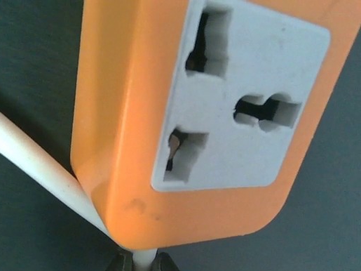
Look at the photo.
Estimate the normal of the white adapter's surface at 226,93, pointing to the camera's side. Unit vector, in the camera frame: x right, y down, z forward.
[0.49, 0.29, -0.82]
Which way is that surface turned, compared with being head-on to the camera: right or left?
Right.
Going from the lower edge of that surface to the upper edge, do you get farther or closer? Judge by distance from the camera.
Closer.
